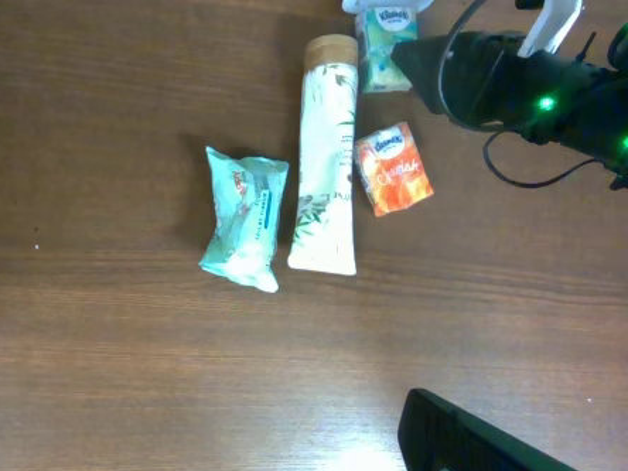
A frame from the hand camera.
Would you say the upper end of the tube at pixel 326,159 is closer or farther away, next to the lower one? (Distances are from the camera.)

Farther away.

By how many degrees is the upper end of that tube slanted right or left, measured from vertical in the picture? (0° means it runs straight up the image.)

Right by 2°.

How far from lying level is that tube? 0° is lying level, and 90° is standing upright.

0°.

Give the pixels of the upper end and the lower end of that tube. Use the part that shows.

331,35 and 321,273

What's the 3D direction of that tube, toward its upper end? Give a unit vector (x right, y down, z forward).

x=0.04, y=-1.00, z=0.09

